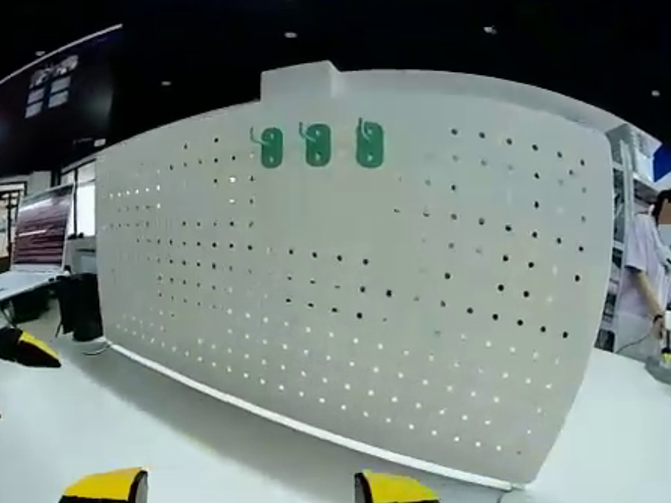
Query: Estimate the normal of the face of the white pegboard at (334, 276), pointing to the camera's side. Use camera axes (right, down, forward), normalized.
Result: (-0.33, 0.05, -0.94)
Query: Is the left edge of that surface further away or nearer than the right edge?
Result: further away
